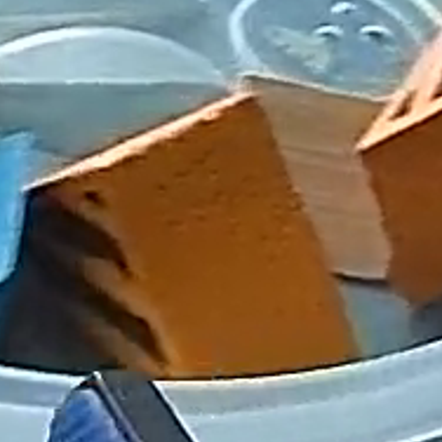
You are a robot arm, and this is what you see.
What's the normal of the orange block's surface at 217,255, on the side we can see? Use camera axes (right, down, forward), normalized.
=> [0.56, -0.17, -0.81]
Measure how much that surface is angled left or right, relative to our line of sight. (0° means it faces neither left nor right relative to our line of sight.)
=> 34 degrees right
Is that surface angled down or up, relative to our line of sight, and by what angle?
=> 10 degrees up
